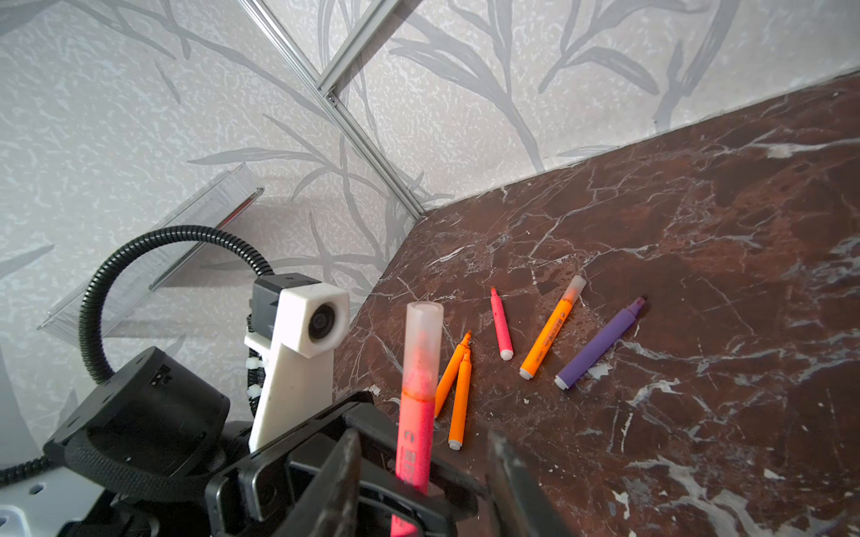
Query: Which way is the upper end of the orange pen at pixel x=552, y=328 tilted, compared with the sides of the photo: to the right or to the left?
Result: to the right
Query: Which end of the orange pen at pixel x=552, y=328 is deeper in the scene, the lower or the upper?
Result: the upper end
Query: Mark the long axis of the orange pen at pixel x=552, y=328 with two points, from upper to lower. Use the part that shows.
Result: x=581, y=277 and x=523, y=377
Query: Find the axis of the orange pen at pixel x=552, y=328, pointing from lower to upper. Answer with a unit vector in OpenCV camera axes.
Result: x=0.60, y=-0.75, z=0.29
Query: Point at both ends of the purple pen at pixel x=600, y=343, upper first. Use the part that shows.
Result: x=646, y=296 and x=558, y=387
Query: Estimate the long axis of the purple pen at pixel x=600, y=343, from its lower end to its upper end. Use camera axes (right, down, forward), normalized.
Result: x=0.72, y=-0.69, z=0.04
